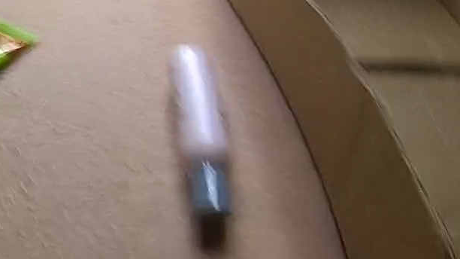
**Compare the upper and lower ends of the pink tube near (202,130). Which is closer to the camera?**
lower

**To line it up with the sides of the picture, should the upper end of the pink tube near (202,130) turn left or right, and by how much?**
turn it 9 degrees right

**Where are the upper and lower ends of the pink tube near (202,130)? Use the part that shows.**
(184,44) and (213,216)

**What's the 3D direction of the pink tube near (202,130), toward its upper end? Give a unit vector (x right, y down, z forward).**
(-0.13, -0.85, 0.51)

